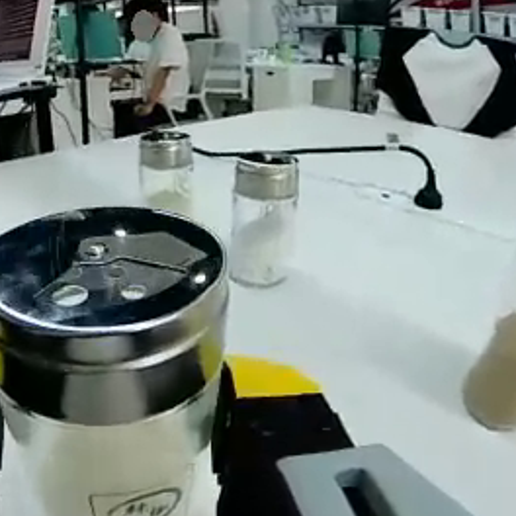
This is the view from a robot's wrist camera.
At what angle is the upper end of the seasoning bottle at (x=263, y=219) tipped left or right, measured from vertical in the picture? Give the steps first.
Ends: upper (x=267, y=153); lower (x=256, y=285)
Result: 5 degrees right
